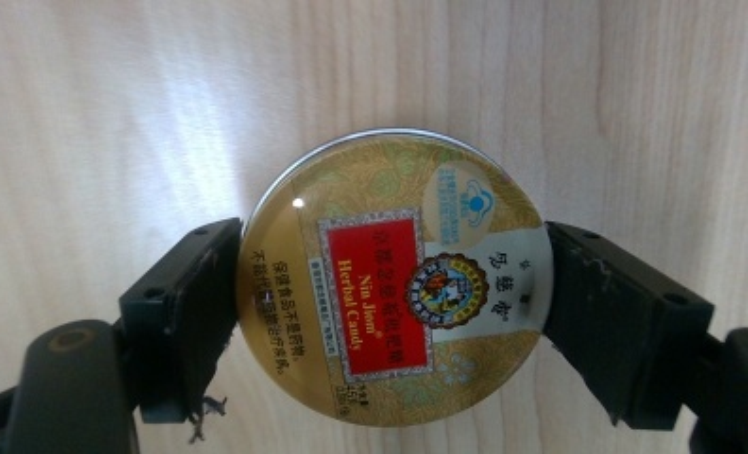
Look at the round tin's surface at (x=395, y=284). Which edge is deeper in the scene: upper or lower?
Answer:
the lower edge
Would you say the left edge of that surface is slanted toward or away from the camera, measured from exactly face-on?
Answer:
toward the camera
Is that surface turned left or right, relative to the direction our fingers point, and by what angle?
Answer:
right by 1°
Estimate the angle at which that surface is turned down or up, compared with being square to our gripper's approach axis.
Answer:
up by 3°
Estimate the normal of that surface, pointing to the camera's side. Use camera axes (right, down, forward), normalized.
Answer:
(0.08, 0.26, -0.96)
